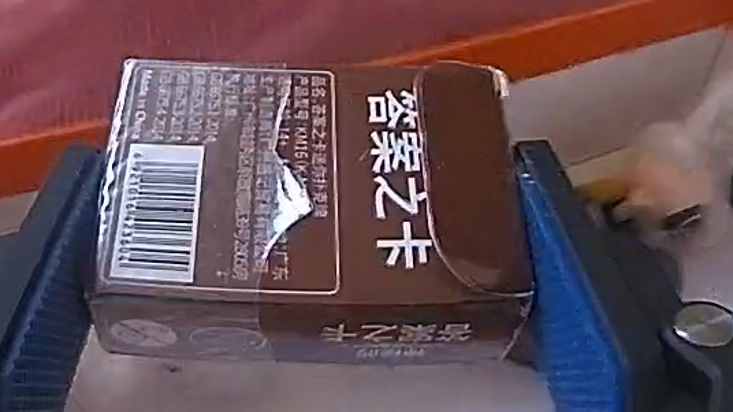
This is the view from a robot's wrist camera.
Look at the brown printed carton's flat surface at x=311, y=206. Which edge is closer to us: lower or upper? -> the lower edge
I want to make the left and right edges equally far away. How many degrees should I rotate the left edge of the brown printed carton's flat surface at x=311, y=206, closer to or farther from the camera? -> turn it 2° farther from the camera
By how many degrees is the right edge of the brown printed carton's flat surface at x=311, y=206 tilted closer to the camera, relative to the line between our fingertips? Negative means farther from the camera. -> -1
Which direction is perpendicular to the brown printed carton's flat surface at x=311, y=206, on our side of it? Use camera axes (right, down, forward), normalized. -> (0.09, -0.50, -0.86)
